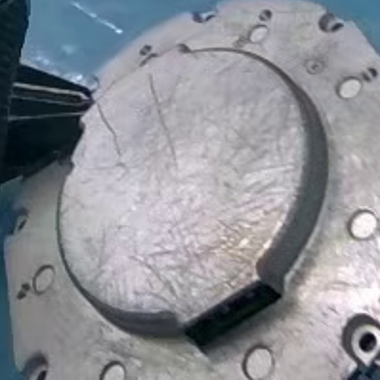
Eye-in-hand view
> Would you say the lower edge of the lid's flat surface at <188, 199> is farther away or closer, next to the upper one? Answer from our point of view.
closer
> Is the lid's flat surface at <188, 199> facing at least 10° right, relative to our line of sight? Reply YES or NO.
NO
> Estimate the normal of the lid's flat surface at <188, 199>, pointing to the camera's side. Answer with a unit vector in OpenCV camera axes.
[-0.44, -0.38, -0.81]
